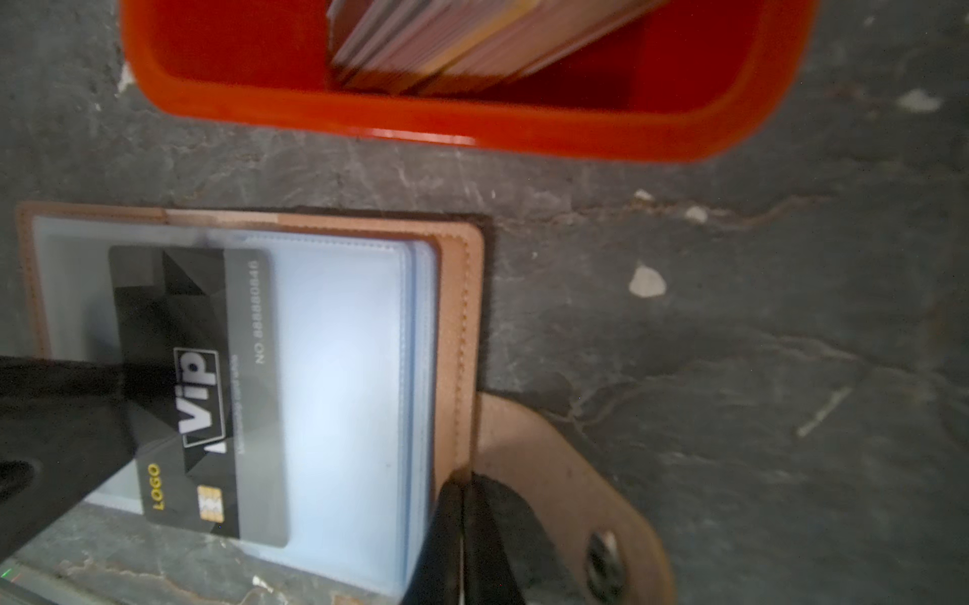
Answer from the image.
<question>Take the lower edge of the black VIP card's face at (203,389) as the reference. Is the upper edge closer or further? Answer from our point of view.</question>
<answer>closer</answer>
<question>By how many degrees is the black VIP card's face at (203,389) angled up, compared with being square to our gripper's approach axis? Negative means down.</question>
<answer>17</answer>
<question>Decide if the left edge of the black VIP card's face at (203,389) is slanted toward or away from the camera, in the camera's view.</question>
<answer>away from the camera</answer>
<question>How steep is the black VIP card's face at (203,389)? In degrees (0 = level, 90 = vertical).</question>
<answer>4°</answer>
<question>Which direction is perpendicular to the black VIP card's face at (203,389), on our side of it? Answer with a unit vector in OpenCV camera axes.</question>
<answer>x=-0.11, y=0.16, z=-0.98</answer>
